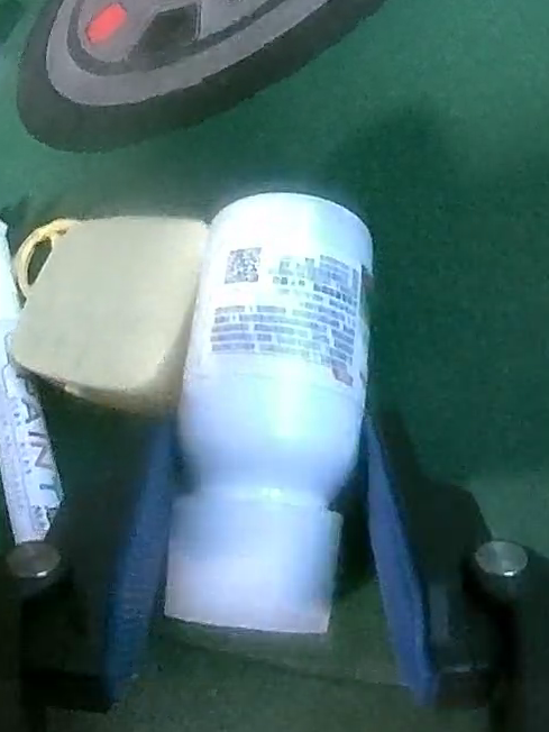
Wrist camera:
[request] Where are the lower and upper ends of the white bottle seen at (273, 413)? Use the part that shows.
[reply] (248, 632) and (296, 193)
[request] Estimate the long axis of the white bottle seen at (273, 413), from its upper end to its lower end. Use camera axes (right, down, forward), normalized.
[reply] [-0.11, 0.97, -0.23]
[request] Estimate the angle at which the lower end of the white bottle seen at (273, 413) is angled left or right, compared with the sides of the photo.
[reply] Left by 6 degrees
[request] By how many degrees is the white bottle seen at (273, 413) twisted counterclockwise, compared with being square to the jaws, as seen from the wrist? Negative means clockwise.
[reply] -8
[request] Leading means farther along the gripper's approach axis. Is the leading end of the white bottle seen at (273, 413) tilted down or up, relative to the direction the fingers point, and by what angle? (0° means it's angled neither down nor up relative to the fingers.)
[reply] Up by 52 degrees
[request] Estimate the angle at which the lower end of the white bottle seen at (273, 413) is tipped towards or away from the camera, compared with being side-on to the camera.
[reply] Towards by 11 degrees
